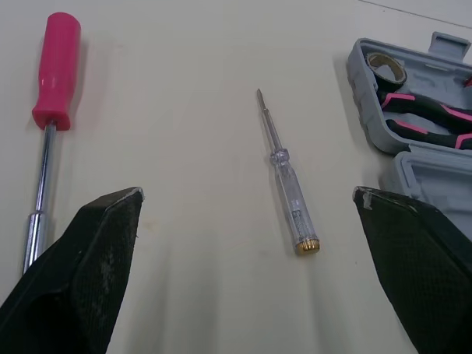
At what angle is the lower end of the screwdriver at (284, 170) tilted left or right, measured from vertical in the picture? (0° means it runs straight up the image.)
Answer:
18 degrees right
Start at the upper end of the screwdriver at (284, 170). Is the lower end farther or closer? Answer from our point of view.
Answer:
closer
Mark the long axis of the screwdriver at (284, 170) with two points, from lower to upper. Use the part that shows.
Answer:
(310, 253) and (258, 89)
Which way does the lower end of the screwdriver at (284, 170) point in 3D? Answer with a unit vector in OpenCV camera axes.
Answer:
[0.20, 0.88, -0.43]
